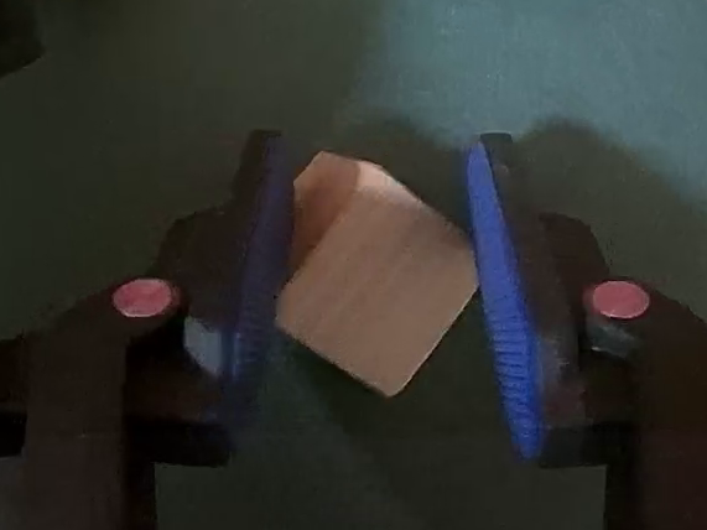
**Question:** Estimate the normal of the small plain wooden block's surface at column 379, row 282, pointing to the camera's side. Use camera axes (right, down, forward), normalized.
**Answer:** x=0.21, y=0.16, z=-0.97

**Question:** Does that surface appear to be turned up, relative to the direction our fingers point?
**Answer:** Yes

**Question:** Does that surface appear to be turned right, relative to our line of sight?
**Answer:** Yes

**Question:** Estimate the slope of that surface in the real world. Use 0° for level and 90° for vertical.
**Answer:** 34 deg

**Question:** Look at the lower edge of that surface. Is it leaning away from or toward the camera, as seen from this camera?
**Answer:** Away from the camera

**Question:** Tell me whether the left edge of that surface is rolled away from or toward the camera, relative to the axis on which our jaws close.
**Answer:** Toward the camera

